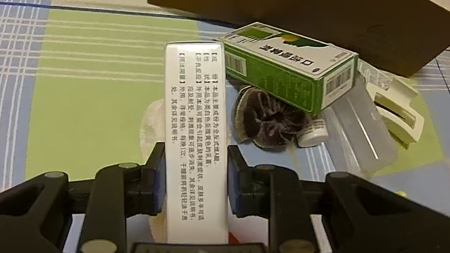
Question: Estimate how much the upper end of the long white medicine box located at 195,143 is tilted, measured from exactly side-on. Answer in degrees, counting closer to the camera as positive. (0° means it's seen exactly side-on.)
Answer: 3

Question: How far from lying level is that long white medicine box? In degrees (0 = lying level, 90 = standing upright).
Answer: 20 degrees

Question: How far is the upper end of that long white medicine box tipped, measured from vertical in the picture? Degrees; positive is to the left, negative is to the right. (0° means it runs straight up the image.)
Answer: 1

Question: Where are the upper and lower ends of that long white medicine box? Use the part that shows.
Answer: 194,42 and 196,244

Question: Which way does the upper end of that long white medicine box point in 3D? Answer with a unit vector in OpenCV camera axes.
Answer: [-0.02, -1.00, 0.01]

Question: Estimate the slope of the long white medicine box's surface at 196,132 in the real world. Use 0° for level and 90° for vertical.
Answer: 24 degrees

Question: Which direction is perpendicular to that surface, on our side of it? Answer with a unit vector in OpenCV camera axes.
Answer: [0.10, -0.01, -0.99]

